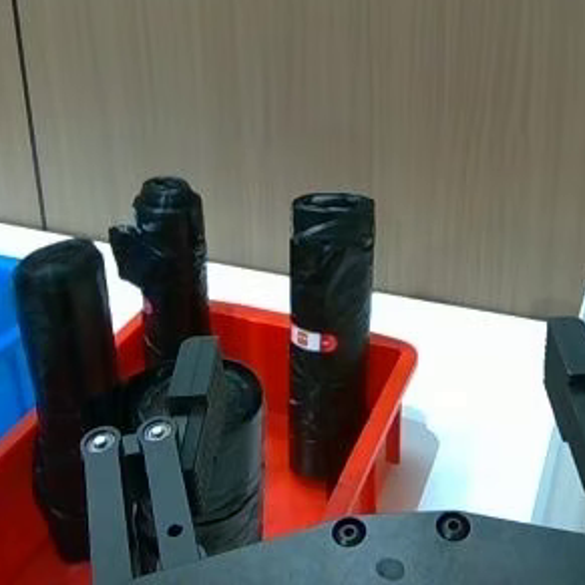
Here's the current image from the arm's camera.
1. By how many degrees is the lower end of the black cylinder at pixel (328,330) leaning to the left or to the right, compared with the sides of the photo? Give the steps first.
Ends: lower (322,481); upper (335,193)
Result: left by 3 deg
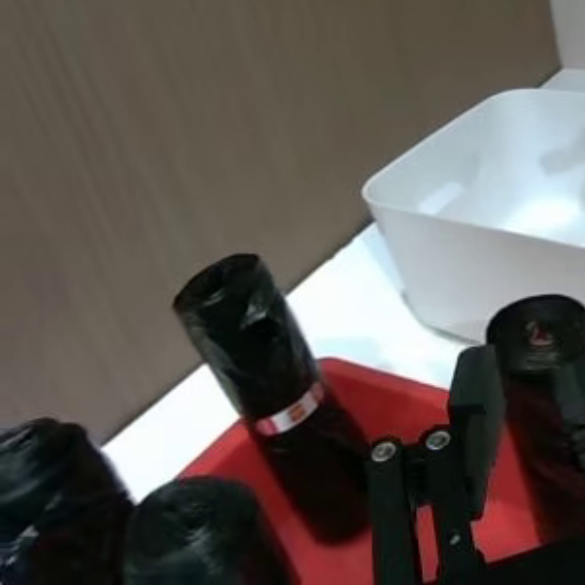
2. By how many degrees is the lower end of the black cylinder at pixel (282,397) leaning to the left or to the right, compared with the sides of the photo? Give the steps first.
Ends: lower (359,531); upper (208,267)
Result: right by 30 deg
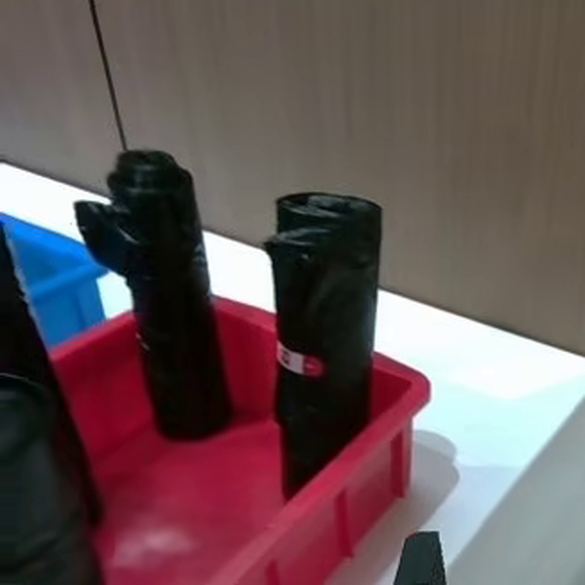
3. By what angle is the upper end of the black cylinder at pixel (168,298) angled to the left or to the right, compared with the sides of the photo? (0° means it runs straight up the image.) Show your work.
Ends: upper (135,151); lower (200,437)
Result: left by 13 deg
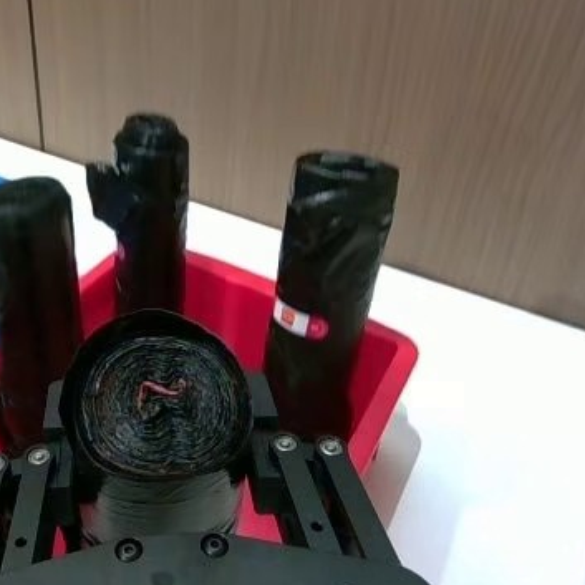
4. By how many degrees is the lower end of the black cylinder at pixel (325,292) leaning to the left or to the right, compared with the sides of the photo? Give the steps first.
Ends: lower (294,435); upper (353,154)
Result: left by 12 deg
